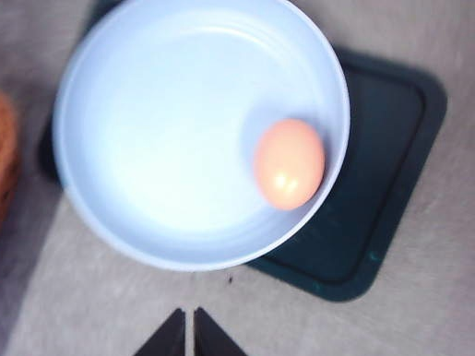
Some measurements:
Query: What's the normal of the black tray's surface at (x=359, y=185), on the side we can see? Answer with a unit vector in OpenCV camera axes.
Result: [-0.09, -0.18, -0.98]
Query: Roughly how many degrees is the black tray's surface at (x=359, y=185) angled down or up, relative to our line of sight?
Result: up by 9 degrees
